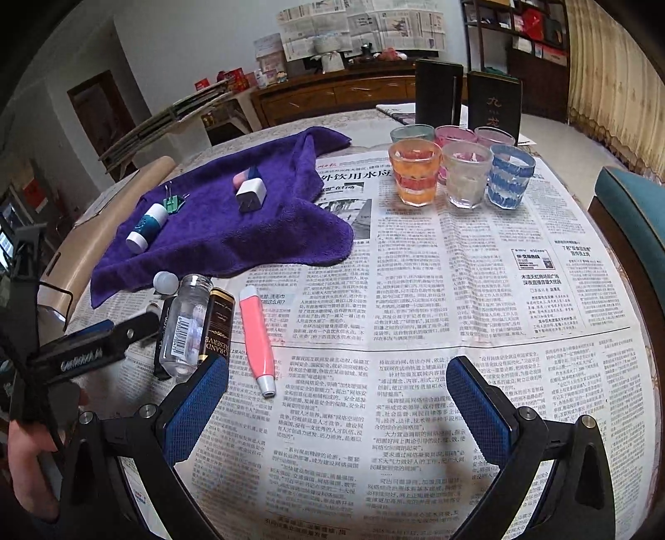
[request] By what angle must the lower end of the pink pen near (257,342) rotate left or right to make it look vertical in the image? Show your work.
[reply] Ends: lower (269,397); upper (248,286)
Result: turn it 11° left
